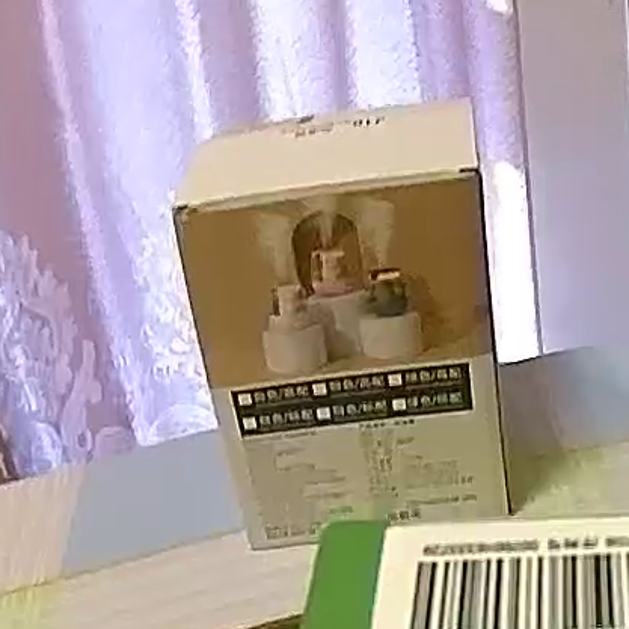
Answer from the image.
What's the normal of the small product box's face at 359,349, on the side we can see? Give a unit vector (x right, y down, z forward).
x=-0.08, y=0.42, z=-0.90
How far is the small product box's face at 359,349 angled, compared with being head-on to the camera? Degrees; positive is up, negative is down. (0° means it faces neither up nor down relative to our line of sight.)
-26
